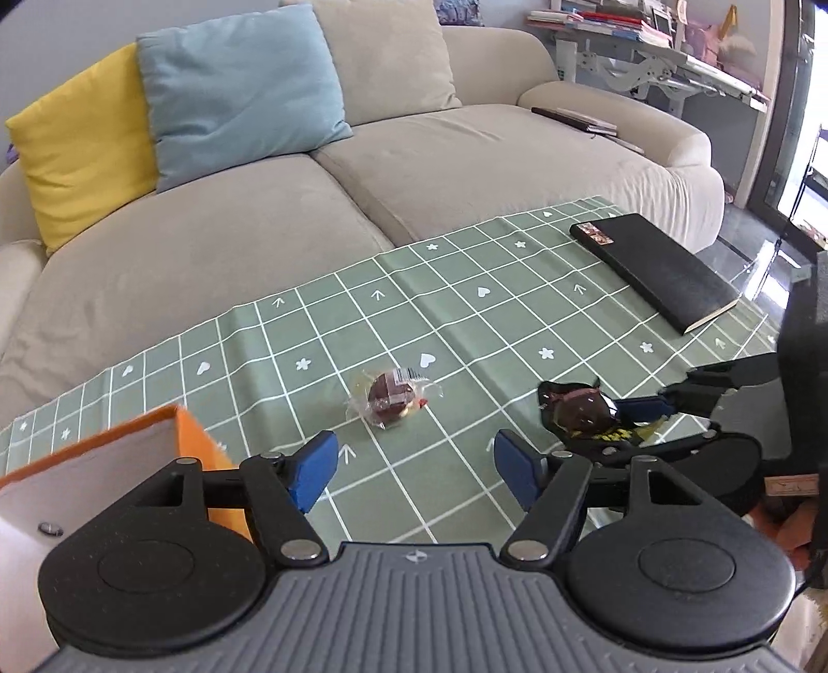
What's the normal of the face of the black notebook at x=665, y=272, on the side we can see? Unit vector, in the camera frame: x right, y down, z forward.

x=-0.05, y=-0.68, z=-0.73

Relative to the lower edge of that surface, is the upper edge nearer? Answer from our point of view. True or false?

false

